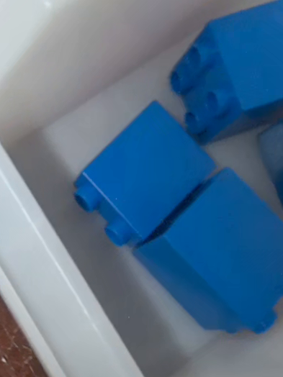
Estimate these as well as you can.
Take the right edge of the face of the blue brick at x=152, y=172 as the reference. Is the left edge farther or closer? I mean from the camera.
closer
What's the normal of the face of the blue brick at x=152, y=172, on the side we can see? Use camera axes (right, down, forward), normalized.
[0.31, -0.27, -0.91]
